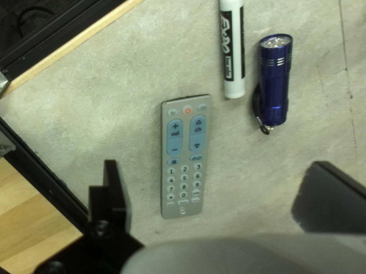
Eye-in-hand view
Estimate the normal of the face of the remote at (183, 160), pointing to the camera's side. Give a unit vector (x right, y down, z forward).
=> x=0.33, y=0.48, z=-0.81
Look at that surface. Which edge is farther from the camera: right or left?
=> right
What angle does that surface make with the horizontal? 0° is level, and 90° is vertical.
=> 5°
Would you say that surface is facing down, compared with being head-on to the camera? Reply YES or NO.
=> YES
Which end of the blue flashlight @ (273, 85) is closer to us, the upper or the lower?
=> upper
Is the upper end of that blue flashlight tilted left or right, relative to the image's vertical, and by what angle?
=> 8° right
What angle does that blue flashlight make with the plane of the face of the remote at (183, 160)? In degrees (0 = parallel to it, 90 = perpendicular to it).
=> 7°
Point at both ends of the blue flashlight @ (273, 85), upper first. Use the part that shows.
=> (280, 33) and (266, 134)
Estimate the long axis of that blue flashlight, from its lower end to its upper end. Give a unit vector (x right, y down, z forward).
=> x=-0.06, y=-0.78, z=-0.63
